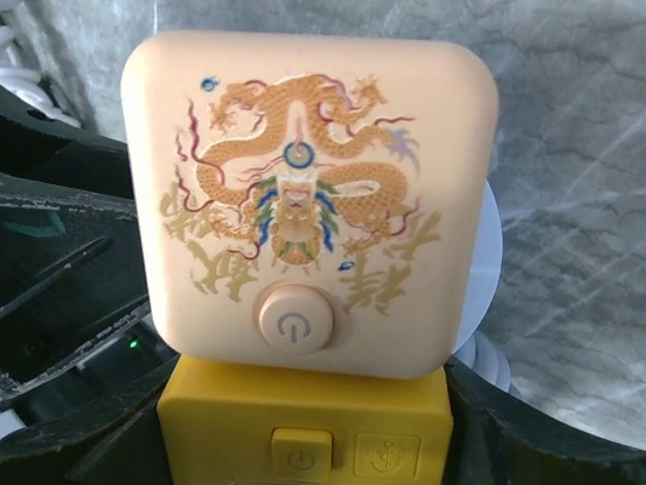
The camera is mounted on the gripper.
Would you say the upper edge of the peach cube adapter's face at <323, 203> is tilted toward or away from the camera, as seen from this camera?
Toward the camera
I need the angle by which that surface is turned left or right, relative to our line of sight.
Left by 7°
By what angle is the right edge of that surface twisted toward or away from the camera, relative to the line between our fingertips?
Toward the camera by 4°
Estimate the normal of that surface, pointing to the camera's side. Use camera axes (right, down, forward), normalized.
x=-0.11, y=0.34, z=-0.93
